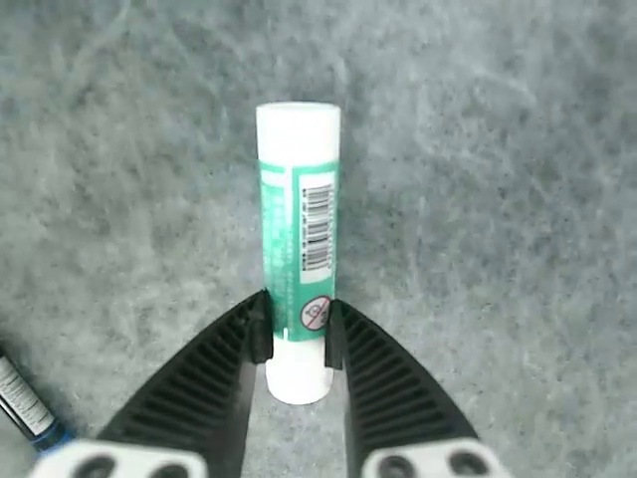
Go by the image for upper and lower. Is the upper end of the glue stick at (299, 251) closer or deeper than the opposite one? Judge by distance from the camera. Closer.
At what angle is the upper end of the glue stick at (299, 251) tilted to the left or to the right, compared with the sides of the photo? 1 degree to the right.
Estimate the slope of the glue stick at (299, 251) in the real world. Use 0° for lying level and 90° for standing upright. 4 degrees.
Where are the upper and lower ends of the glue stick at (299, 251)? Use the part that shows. (301, 102) and (297, 403)
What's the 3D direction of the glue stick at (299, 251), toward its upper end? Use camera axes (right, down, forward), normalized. (0.03, -0.91, -0.41)
